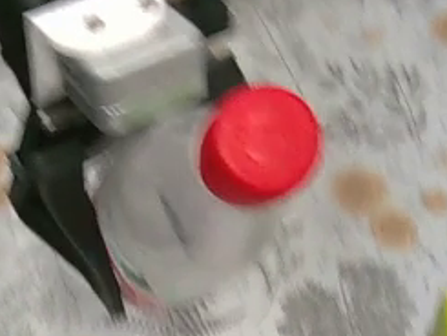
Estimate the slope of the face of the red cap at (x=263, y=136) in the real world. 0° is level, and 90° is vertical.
27°
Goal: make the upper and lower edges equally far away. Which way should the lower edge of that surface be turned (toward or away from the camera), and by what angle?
Turn it away from the camera by 17°
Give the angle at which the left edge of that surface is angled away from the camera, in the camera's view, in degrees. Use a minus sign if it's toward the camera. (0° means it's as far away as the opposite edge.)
-11
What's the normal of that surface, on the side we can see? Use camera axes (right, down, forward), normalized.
x=0.14, y=-0.25, z=-0.96
